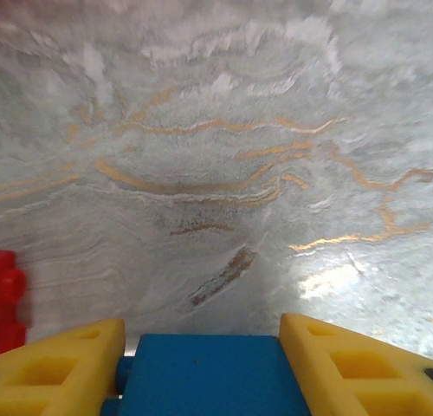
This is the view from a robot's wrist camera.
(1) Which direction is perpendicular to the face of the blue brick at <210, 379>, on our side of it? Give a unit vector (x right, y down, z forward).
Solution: [0.01, -0.96, -0.28]
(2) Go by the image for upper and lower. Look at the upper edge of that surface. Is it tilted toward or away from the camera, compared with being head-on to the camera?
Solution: Away
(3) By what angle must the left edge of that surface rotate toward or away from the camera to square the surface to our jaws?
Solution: 0 degrees
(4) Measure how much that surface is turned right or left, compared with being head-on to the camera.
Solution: 1 degree right
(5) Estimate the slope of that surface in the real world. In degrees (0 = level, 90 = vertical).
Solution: 82 degrees
